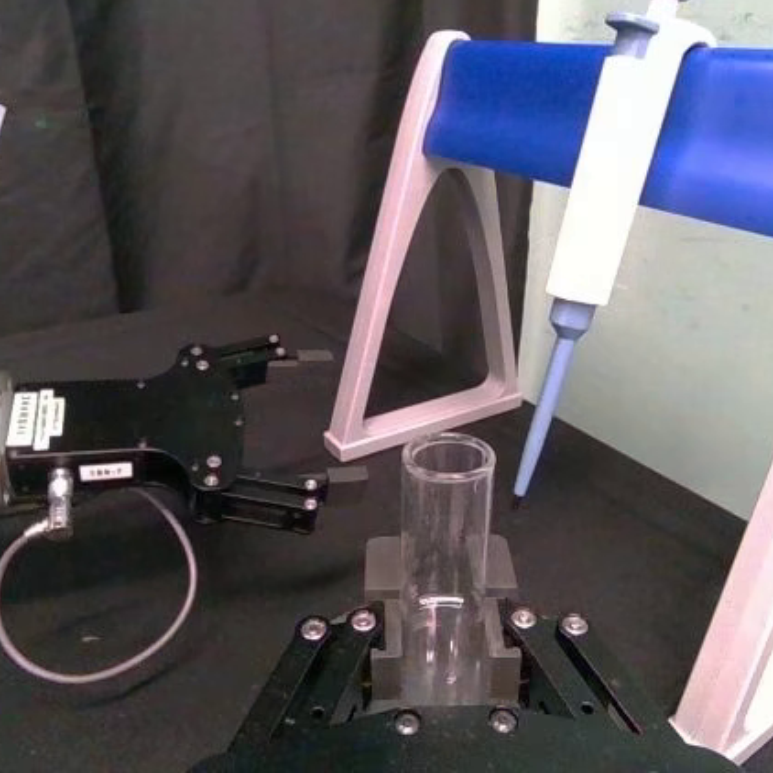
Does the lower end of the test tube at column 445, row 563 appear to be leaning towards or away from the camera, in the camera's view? away from the camera
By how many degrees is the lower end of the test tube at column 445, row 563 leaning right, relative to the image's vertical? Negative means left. 0
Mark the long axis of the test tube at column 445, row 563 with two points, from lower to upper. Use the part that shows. column 443, row 706 and column 446, row 433
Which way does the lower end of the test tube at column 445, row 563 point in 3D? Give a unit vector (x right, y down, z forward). x=0.00, y=0.98, z=0.18
